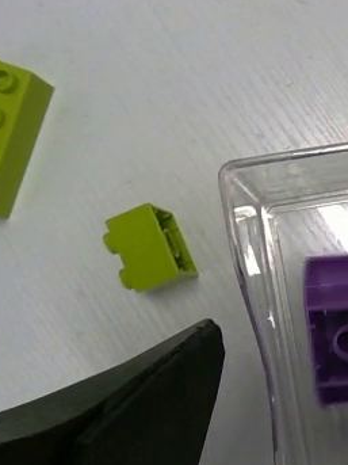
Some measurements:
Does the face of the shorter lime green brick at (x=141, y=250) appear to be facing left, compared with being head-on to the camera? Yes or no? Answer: Yes.
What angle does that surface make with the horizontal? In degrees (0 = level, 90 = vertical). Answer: 1 degree.
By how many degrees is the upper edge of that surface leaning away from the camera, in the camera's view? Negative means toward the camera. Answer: 4
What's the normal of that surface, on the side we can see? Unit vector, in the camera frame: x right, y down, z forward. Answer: x=-0.29, y=-0.09, z=-0.95
